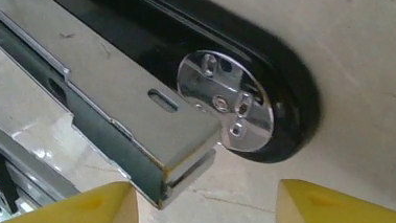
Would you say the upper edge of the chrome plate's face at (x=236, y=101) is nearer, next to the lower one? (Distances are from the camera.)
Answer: Yes.
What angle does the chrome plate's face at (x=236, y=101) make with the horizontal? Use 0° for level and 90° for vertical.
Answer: 1 degree.
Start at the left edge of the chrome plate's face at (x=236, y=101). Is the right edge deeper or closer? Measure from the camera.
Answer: Closer.
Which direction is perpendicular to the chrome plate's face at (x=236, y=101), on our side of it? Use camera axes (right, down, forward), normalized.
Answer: x=-0.61, y=0.53, z=-0.58
